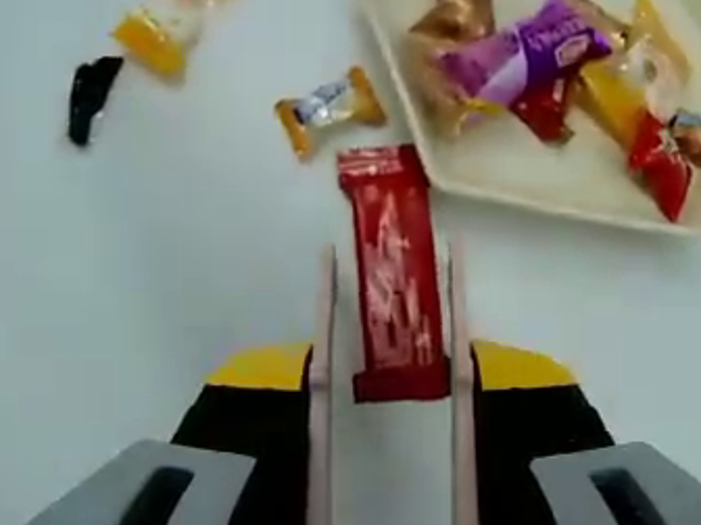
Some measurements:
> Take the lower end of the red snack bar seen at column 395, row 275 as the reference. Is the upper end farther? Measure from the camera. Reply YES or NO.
YES
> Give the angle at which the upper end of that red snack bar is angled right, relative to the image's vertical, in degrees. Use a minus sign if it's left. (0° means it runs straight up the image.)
-7
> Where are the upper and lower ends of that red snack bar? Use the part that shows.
column 379, row 147 and column 412, row 402
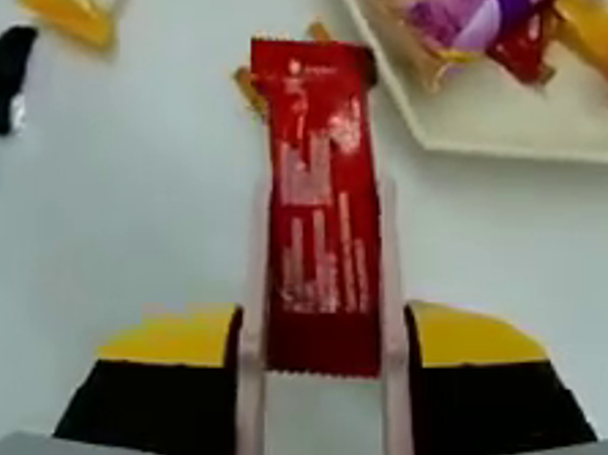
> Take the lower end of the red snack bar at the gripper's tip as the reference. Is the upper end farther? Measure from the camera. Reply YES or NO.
YES
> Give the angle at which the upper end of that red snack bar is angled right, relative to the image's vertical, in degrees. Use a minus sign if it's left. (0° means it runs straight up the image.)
-2
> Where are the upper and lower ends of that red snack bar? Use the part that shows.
column 314, row 35 and column 329, row 379
